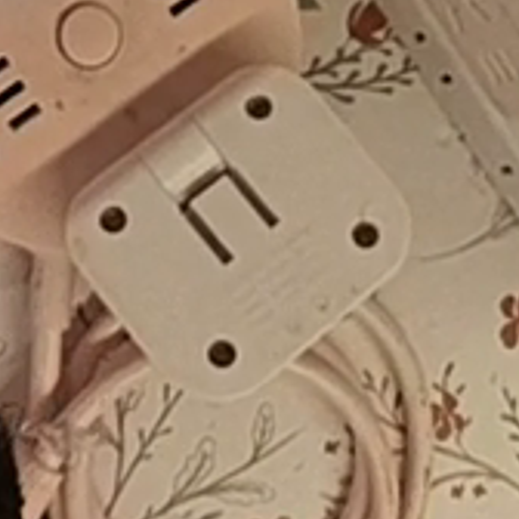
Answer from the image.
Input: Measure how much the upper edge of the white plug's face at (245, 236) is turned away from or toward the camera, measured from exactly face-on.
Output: Away by 7 degrees.
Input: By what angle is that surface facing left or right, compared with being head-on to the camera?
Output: Right by 3 degrees.
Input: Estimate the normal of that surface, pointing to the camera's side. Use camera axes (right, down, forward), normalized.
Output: (0.06, -0.10, -0.99)
